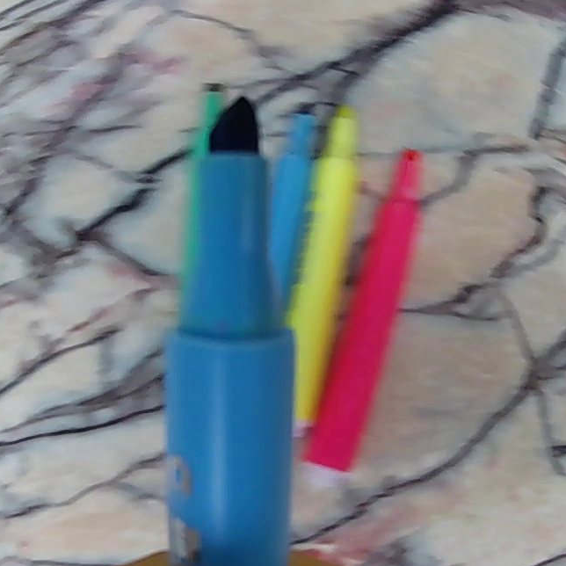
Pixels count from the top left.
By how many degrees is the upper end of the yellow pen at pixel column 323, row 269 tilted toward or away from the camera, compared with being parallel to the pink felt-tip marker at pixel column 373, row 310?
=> 0°
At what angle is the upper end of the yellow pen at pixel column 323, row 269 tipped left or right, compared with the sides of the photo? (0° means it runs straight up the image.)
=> right by 8°
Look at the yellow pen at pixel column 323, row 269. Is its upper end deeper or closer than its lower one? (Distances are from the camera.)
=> deeper
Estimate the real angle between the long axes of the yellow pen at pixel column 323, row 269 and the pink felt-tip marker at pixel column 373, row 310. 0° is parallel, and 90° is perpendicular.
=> 9°
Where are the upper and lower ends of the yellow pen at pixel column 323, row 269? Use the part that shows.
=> column 342, row 106 and column 298, row 431
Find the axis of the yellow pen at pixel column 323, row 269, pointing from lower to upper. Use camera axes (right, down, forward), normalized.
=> x=0.15, y=-0.95, z=0.27
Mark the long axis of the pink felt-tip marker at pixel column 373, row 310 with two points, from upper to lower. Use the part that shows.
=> column 413, row 150 and column 324, row 467
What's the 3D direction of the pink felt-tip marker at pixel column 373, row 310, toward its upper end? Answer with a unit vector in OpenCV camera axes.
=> x=0.30, y=-0.92, z=0.26
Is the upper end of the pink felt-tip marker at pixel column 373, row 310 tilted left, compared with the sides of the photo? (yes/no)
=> no
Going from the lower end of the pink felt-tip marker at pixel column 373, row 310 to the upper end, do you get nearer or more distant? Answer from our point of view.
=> more distant
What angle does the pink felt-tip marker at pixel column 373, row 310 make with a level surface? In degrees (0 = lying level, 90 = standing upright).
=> 1°
